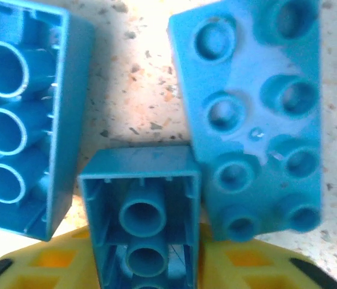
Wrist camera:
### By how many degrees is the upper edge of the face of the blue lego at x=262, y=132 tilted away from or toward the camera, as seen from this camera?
toward the camera by 15°

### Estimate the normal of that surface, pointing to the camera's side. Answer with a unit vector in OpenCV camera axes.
[0.00, 0.29, -0.96]

